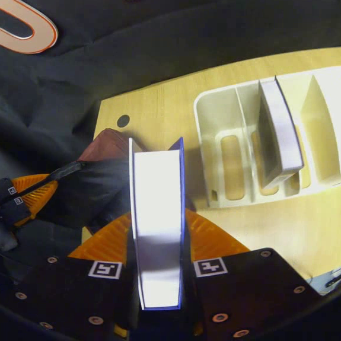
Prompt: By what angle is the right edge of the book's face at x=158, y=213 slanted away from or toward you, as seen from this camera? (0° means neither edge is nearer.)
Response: 5 degrees toward.

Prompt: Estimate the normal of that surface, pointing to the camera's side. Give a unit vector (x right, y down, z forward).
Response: (-0.03, 0.00, -1.00)

